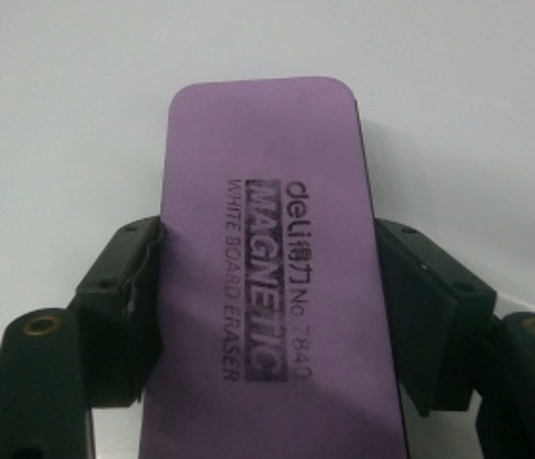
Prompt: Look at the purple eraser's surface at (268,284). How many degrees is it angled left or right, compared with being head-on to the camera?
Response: Right by 1°

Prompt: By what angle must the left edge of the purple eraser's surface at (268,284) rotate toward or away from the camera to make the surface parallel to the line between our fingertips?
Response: Turn it toward the camera by 6°

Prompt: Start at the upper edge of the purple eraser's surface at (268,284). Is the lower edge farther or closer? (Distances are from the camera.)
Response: Closer

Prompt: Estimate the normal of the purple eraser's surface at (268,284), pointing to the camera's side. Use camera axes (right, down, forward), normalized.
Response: x=0.01, y=-0.33, z=-0.94

